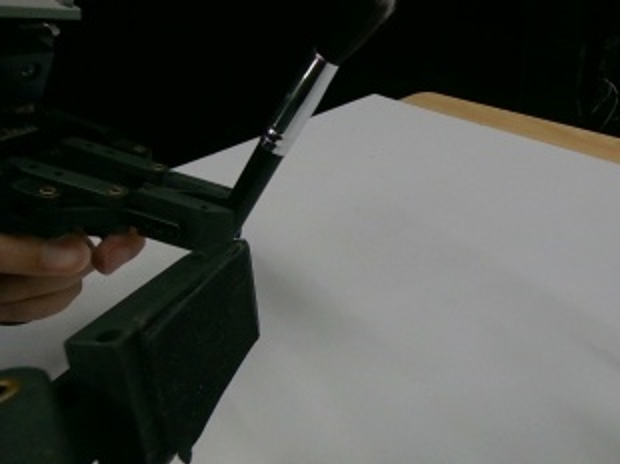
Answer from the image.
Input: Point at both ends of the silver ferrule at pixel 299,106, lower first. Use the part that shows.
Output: 269,151 and 329,60
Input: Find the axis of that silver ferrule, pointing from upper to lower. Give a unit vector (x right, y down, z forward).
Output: [-0.52, 0.68, 0.53]
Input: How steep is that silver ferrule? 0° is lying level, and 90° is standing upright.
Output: 46 degrees.
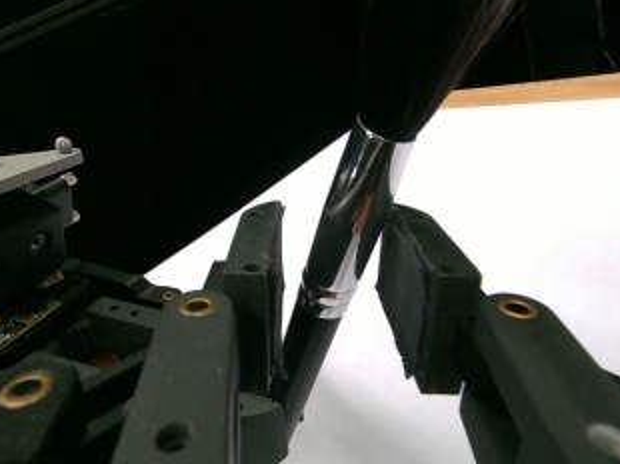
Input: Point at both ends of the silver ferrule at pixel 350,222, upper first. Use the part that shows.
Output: 387,128 and 314,315
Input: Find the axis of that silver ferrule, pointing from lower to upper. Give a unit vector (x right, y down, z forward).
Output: [0.28, -0.82, -0.50]
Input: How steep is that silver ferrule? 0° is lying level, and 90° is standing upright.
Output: 49 degrees.
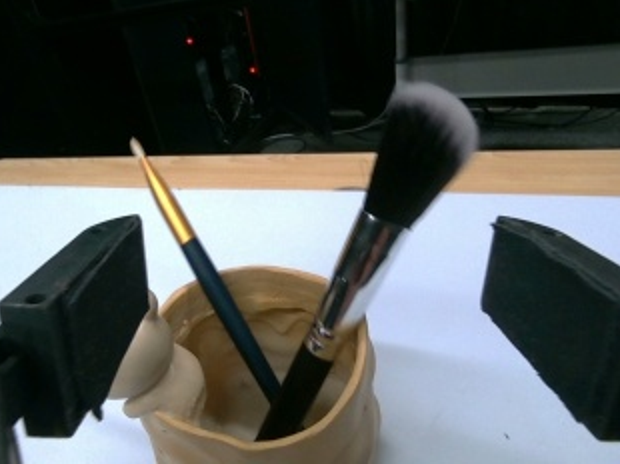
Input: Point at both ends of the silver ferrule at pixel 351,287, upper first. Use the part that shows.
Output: 383,219 and 318,356
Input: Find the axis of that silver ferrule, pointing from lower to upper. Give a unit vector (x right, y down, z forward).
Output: [0.37, -0.88, -0.29]
